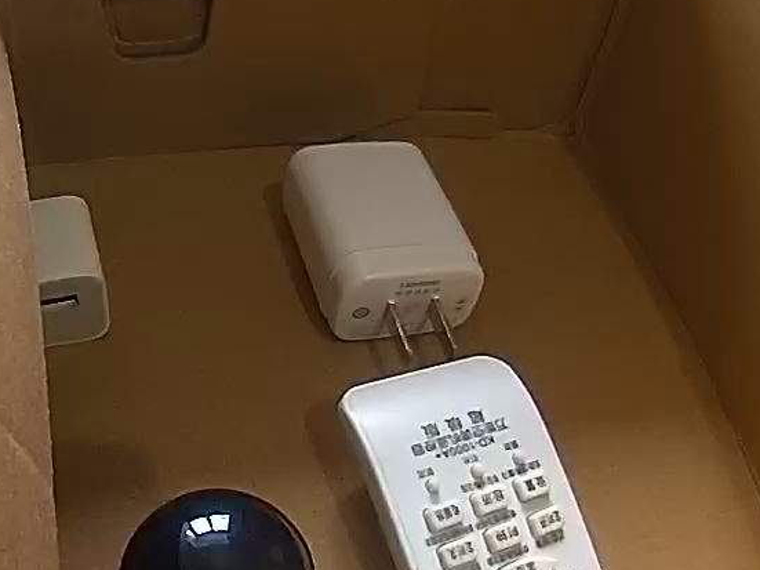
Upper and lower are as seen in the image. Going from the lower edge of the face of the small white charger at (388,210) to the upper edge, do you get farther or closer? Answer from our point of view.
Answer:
Farther.
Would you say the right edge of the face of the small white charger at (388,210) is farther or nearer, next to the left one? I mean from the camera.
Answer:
Farther.
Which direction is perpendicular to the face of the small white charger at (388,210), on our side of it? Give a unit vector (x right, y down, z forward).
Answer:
(0.24, -0.62, -0.75)
